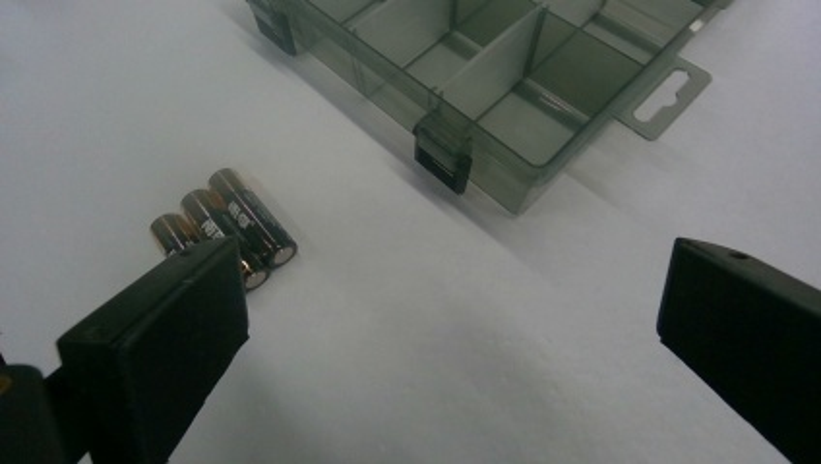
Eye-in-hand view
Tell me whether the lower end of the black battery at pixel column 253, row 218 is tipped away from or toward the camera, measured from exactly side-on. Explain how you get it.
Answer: Ends: lower column 286, row 262; upper column 217, row 171
Axis, upper to lower (right, down, forward): [0.64, 0.72, -0.26]
Result: Toward the camera.
